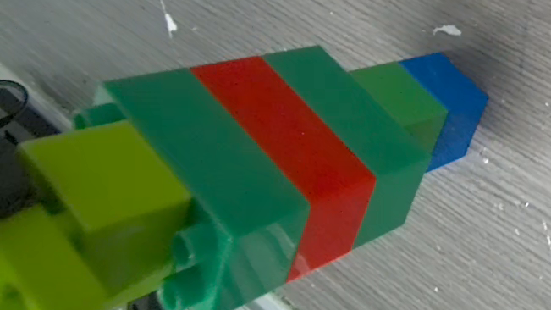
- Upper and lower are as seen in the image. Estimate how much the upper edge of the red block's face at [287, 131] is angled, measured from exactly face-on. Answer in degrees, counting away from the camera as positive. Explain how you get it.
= Normal (right, down, forward): (0.16, -0.64, -0.75)
Result: 42
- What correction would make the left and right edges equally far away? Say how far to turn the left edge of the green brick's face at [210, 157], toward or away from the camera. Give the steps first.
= Normal (right, down, forward): (0.18, -0.65, -0.74)
Result: turn it away from the camera by 11°
